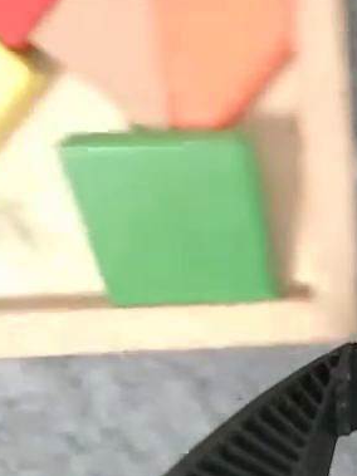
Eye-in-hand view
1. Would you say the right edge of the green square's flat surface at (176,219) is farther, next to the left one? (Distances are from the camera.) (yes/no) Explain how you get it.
Normal (right, down, forward): (-0.26, 0.40, -0.88)
Result: No.
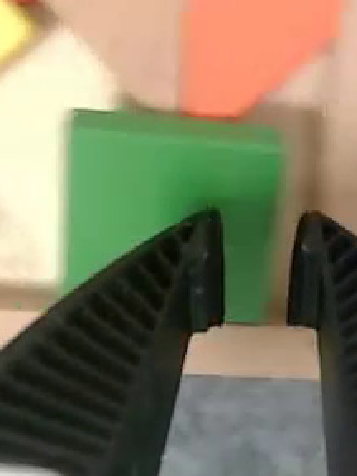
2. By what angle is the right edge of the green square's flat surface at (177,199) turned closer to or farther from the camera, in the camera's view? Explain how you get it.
Normal (right, down, forward): (0.01, 0.35, -0.94)
Result: Farther from the camera by 1 deg.
